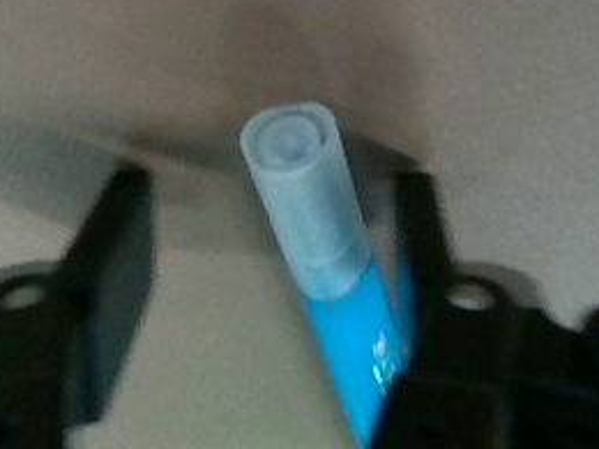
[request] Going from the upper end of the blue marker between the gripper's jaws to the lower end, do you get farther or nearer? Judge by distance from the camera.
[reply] farther
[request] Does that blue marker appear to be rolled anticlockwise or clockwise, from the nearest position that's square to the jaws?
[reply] anticlockwise
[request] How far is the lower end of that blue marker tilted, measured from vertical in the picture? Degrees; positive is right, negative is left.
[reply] 19
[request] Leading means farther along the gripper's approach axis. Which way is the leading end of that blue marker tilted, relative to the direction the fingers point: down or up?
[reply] down
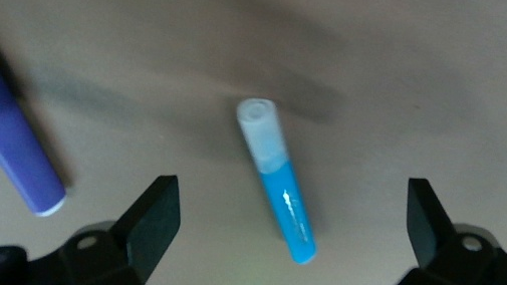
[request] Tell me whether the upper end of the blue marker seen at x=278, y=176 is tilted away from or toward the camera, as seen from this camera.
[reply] toward the camera
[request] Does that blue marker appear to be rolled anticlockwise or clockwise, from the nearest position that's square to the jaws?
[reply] anticlockwise
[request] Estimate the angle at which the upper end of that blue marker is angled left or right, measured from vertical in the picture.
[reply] left by 19°
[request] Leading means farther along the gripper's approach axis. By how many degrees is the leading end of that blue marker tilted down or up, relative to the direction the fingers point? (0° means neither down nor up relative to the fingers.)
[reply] down by 64°
